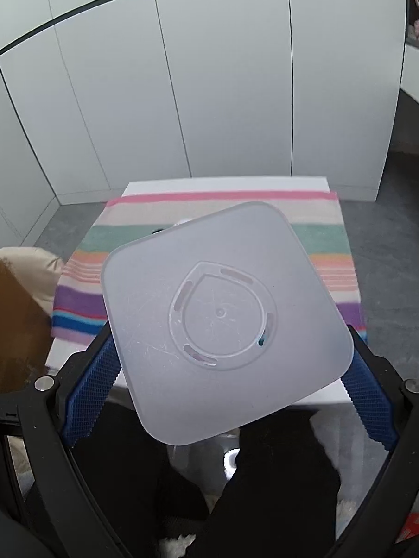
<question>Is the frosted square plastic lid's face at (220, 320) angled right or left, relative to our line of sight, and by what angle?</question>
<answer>1° left.</answer>
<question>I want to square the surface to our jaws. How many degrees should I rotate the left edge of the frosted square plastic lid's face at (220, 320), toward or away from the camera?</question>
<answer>0°.</answer>
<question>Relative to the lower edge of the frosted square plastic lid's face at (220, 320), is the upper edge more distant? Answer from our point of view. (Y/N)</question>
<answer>Y</answer>
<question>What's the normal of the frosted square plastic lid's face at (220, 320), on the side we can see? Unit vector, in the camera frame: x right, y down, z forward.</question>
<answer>(-0.05, -0.32, -0.94)</answer>
